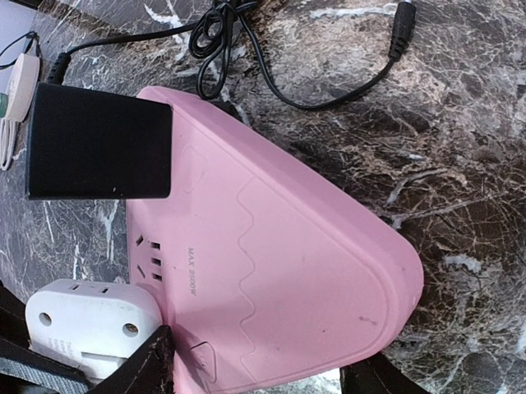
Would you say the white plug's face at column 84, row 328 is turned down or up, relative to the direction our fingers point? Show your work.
Normal (right, down, forward): x=0.22, y=-0.03, z=-0.97
Fingers: x=-0.02, y=-0.43, z=0.90
Result: Up
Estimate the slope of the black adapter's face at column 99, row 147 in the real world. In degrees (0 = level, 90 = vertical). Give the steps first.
Normal (right, down, forward): x=0.68, y=0.01, z=-0.74
Up: x=-0.44, y=-0.02, z=-0.90
Result: 69°
